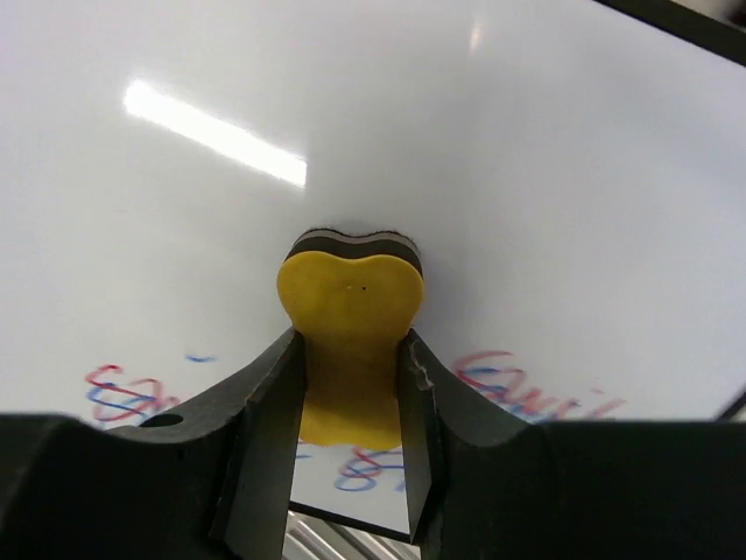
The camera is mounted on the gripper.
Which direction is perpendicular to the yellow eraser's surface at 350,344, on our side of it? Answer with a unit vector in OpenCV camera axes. [-0.09, 0.46, -0.88]
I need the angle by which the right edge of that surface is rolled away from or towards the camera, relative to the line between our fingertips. 5° towards.
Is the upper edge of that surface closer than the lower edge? Yes.
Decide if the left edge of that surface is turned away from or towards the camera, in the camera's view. Away.
